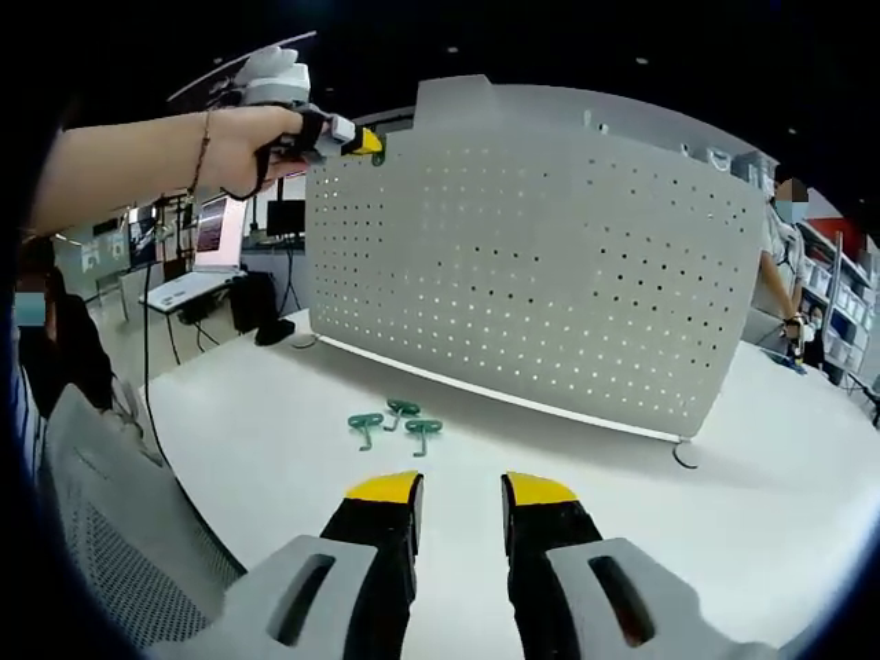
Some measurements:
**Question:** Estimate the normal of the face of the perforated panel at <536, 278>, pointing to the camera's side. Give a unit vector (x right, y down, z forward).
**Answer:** x=-0.45, y=0.32, z=-0.83

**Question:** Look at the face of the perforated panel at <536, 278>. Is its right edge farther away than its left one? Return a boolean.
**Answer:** false

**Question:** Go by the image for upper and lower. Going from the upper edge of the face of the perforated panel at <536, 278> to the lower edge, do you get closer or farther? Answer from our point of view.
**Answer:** farther

